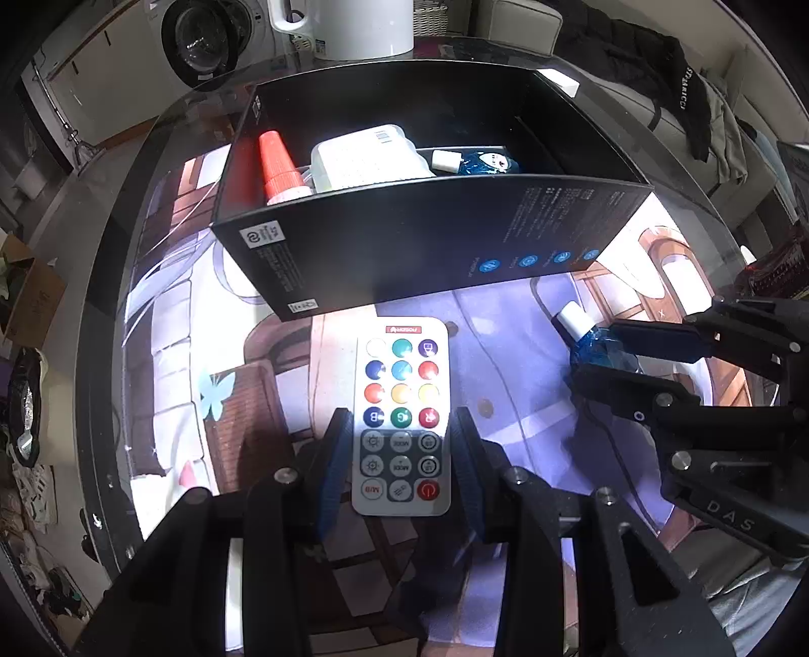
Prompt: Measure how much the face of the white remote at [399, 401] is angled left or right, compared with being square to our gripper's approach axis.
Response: left by 1°

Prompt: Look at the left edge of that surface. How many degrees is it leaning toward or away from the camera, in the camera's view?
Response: 0°

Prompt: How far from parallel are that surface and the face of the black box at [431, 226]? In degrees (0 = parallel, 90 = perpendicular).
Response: 88°

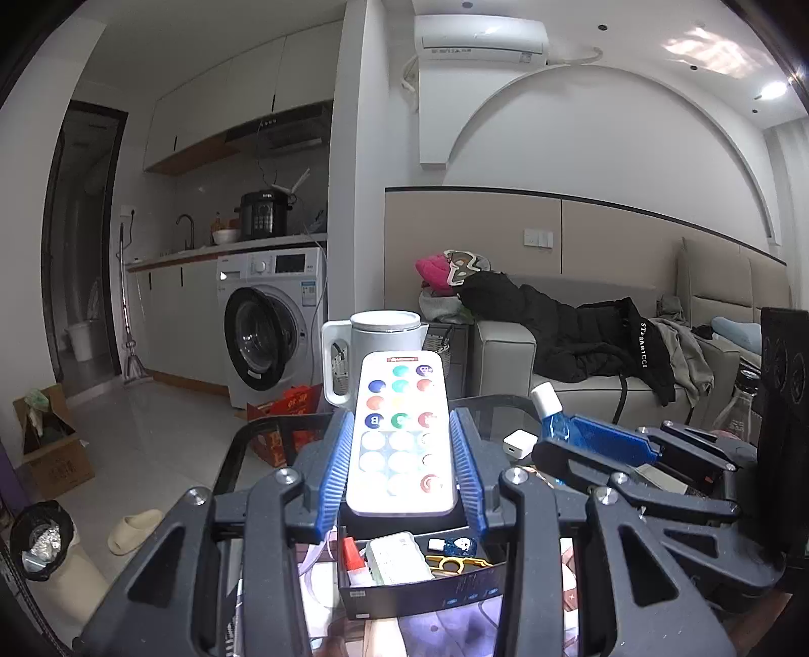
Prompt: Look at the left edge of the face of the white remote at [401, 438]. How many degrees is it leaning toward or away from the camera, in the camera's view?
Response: away from the camera by 6°

